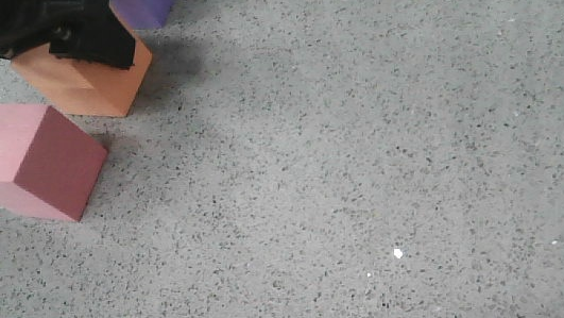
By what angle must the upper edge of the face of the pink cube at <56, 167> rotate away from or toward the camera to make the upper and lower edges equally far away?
Turn it 3 degrees away from the camera
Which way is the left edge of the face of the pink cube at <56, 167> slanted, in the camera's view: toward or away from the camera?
Toward the camera
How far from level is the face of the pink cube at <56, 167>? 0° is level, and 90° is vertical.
89 degrees
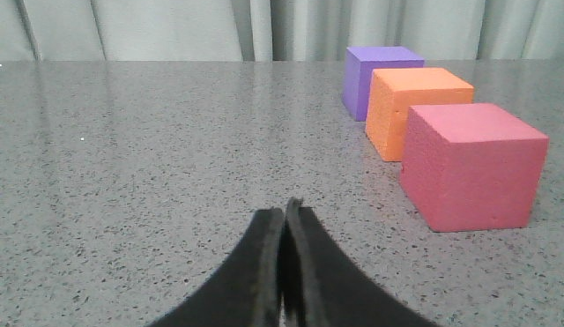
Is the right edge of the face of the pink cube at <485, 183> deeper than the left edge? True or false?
True
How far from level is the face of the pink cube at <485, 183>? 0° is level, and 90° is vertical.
89 degrees
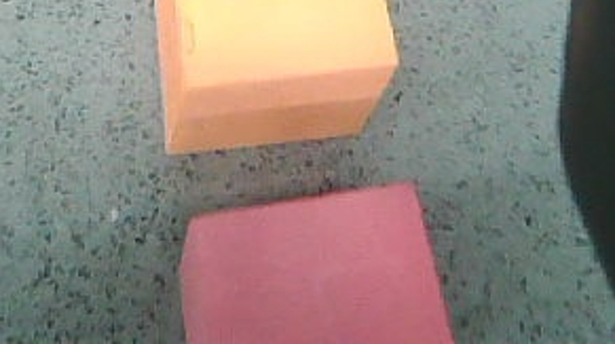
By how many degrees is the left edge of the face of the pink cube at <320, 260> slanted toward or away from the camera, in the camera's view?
9 degrees toward the camera
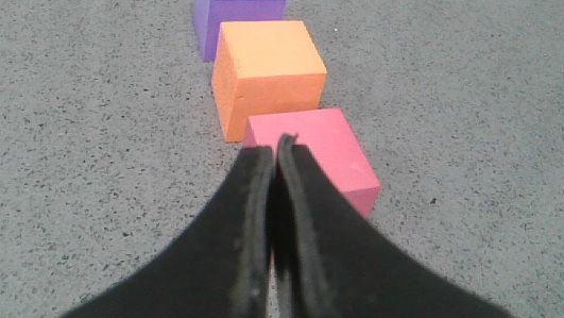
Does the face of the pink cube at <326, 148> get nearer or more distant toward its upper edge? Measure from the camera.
More distant
